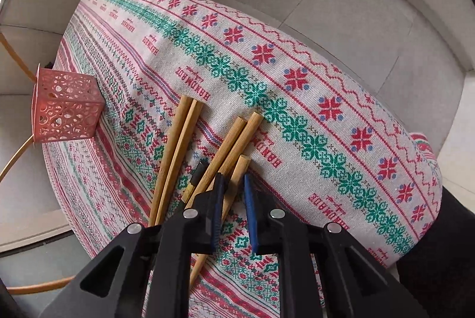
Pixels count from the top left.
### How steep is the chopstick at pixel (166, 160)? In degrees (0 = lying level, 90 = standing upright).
1°.

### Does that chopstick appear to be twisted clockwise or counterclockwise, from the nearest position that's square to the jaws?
CW.

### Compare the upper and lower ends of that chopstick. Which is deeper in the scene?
Lower.

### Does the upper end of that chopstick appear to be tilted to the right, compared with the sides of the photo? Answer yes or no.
Yes.

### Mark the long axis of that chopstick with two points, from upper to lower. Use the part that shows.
(186, 96) and (150, 226)

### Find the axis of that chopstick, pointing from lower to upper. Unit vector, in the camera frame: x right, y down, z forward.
[0.38, -0.87, -0.31]

